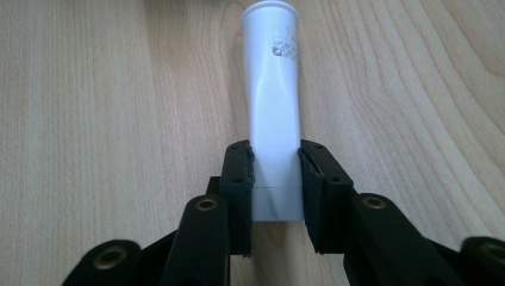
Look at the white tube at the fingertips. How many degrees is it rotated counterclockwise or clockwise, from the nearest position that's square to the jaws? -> Counterclockwise by 3 degrees.
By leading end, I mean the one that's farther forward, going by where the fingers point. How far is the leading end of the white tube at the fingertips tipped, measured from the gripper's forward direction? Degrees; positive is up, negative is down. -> 60
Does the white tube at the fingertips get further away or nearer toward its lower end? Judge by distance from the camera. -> Nearer.
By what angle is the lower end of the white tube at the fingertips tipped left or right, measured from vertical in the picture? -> Right by 4 degrees.
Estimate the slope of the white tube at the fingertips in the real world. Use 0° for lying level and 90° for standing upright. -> 3 degrees.
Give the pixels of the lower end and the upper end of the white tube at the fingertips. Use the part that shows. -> [280, 220] and [266, 1]
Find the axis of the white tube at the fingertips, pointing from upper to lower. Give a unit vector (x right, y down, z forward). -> x=0.04, y=0.98, z=-0.21
